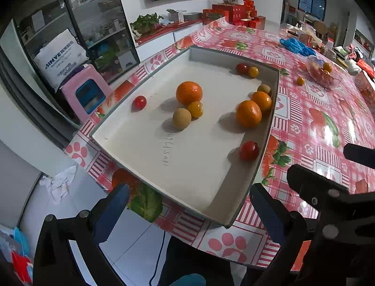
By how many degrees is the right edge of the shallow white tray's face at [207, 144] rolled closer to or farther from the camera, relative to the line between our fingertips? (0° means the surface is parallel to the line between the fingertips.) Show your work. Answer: Normal (right, down, forward): x=-0.09, y=-0.51, z=-0.85
Line between the fingertips: x=1.00, y=0.01, z=0.00
Result: 6 degrees closer
